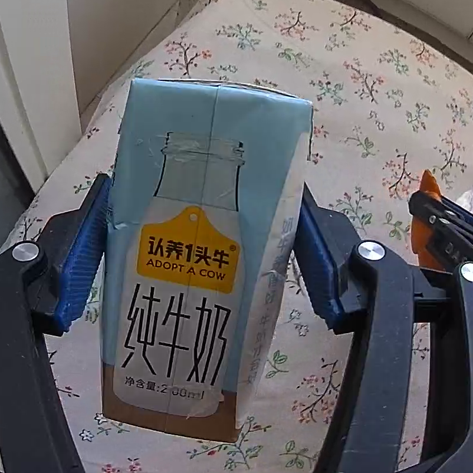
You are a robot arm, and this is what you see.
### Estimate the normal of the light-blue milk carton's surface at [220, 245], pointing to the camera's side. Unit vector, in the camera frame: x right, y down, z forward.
x=0.02, y=0.18, z=-0.98

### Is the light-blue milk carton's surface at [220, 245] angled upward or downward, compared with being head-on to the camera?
downward

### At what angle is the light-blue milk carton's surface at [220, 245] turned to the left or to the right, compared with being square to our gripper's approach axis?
6° to the left

